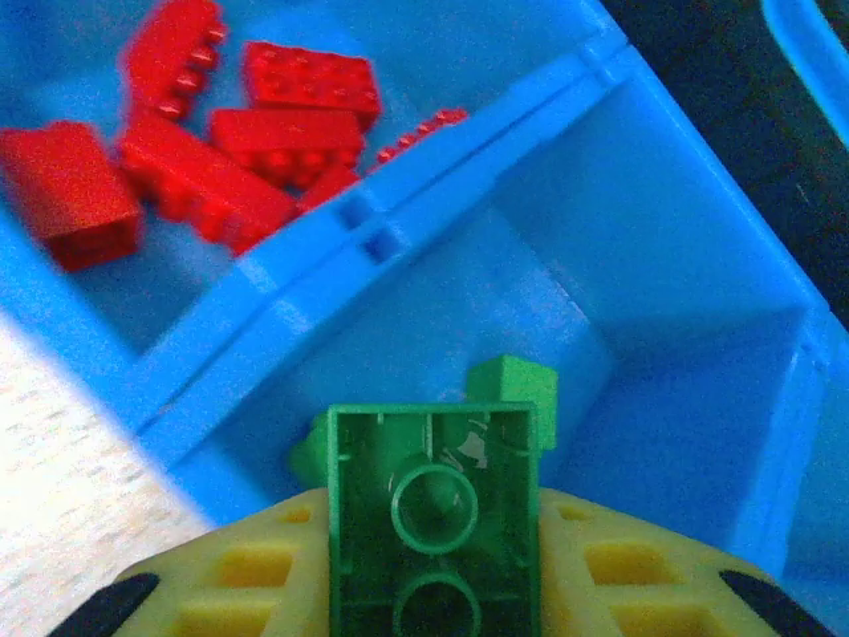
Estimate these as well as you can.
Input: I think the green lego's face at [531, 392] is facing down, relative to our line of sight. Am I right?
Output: No.
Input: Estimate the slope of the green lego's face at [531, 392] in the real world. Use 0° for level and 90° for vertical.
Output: 2°.
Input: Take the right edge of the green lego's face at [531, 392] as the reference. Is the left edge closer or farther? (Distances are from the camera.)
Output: Closer.
